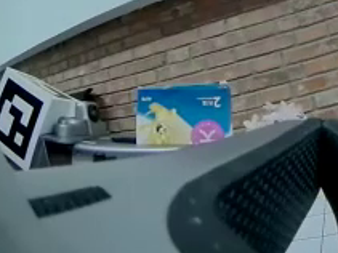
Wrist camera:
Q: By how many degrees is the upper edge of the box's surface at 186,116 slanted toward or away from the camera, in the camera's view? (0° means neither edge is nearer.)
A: Toward by 3°.
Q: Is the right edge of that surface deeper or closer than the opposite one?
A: Closer.
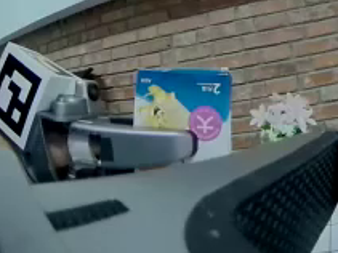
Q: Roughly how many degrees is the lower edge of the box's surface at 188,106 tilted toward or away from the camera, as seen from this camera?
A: Away by 3°.
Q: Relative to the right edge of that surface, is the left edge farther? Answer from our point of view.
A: Yes.
